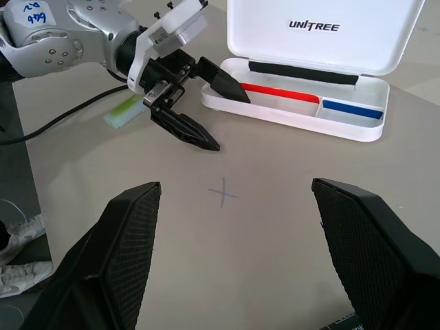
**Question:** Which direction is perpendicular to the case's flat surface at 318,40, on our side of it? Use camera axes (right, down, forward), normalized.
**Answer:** x=-0.45, y=0.60, z=-0.66

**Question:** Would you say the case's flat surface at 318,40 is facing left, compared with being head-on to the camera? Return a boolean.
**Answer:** true

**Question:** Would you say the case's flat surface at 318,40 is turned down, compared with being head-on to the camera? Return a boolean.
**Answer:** true

